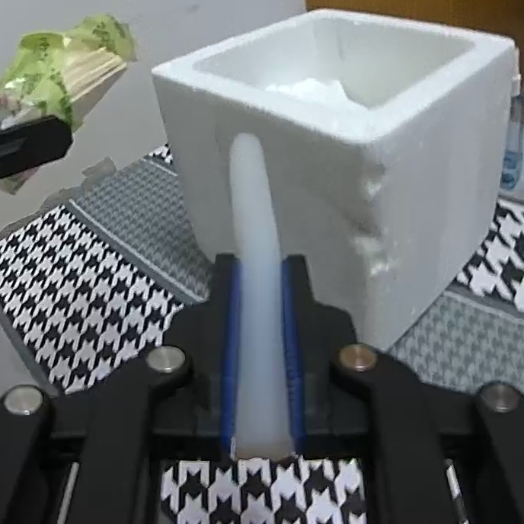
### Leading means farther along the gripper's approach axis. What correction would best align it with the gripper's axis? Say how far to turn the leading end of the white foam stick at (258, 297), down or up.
Turn it down by 19 degrees.

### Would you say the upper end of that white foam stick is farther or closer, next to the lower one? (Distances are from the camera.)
Farther.

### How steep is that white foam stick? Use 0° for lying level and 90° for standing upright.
6 degrees.

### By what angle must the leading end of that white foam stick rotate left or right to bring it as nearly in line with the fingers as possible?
Turn it right by 3 degrees.

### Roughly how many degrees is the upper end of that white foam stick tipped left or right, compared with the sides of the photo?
Left by 4 degrees.

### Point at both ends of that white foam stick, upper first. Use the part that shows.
(248, 133) and (268, 459)

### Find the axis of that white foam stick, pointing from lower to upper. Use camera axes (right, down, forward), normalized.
[-0.05, -0.74, 0.67]

